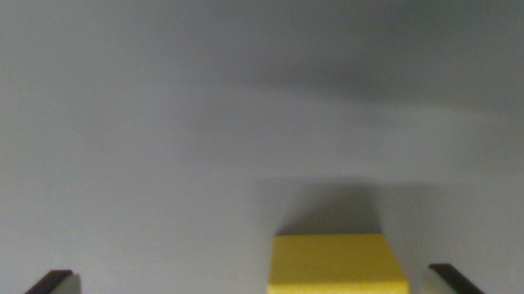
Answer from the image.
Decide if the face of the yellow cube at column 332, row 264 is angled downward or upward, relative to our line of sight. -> upward
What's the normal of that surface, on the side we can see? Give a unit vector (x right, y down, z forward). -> [-0.05, -0.98, -0.19]
